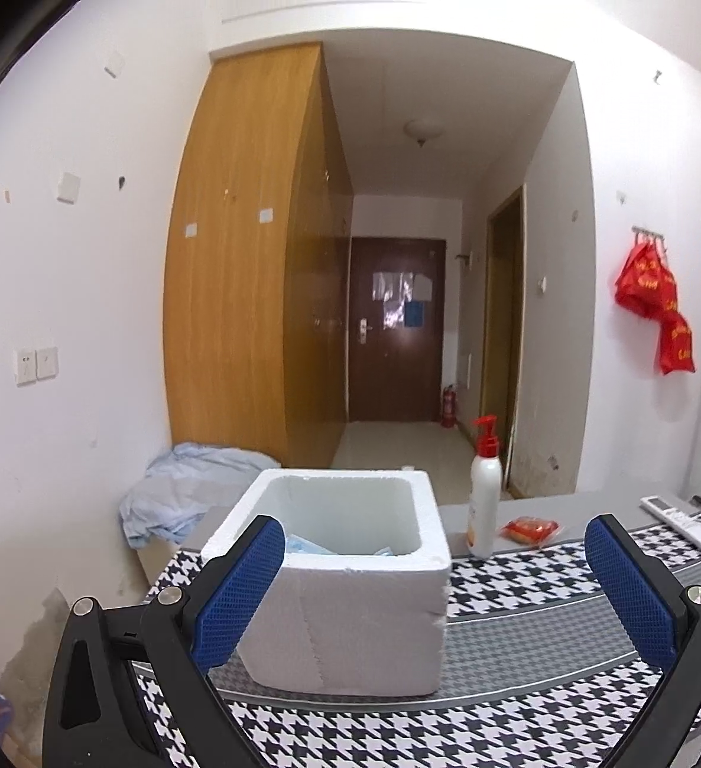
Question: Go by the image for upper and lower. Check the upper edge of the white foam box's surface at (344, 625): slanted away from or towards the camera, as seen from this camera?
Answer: towards

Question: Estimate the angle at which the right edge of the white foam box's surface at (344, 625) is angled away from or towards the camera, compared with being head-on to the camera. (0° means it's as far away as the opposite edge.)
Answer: 6° towards

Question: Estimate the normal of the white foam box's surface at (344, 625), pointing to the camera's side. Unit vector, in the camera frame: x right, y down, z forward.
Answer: (-0.09, 0.15, -0.98)

